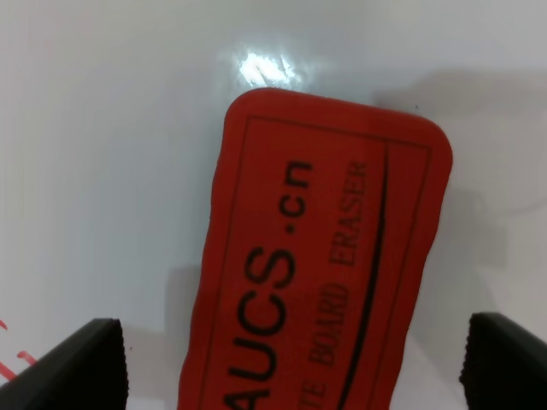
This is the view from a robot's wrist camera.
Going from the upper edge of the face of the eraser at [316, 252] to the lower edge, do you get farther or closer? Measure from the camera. farther
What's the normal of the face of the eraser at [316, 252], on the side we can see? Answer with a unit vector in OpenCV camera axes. [-0.09, 0.17, -0.98]
